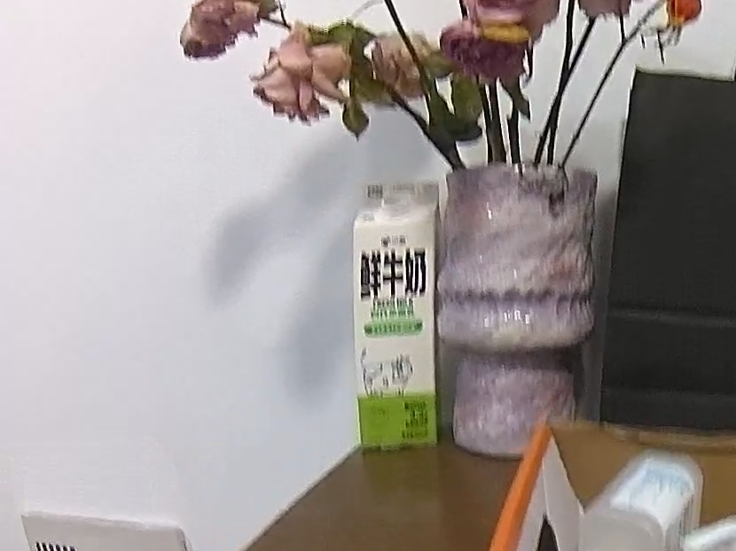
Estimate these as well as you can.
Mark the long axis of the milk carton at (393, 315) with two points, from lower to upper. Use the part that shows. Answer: (399, 447) and (396, 183)
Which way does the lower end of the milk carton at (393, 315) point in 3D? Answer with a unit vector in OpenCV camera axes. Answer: x=0.04, y=1.00, z=0.04
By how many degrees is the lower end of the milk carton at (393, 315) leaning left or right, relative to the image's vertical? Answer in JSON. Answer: {"direction": "none", "degrees": 0}
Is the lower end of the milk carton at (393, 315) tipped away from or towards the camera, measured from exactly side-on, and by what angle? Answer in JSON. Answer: {"direction": "away", "degrees": 6}
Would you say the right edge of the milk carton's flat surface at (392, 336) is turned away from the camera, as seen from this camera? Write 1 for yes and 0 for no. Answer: 0
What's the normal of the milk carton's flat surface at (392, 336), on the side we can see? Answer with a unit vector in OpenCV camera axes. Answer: x=-0.19, y=0.05, z=-0.98
